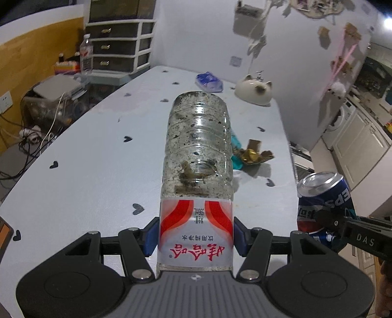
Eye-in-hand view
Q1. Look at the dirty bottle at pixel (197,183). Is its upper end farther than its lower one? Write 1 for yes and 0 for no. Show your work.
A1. Ends: upper (198,91); lower (195,274)
Axis, lower to upper (right, down, forward): x=0.01, y=-0.89, z=0.45
Result: 1

